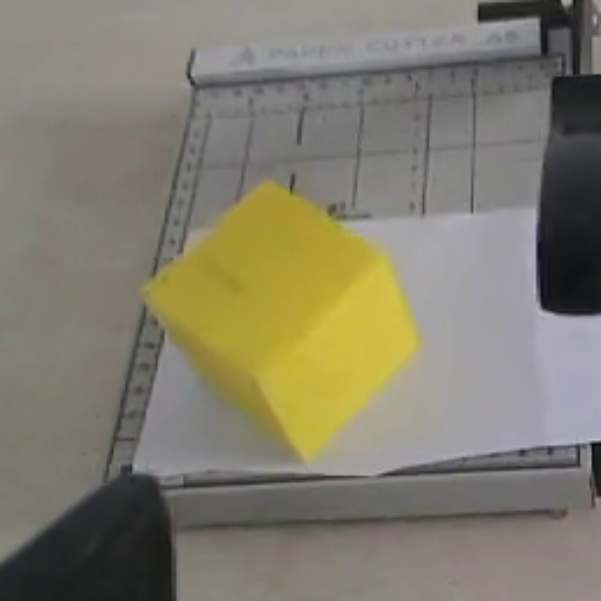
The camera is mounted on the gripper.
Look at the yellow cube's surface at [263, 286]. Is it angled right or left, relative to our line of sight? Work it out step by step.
Normal (right, down, forward): (-0.28, -0.54, -0.79)
Result: left
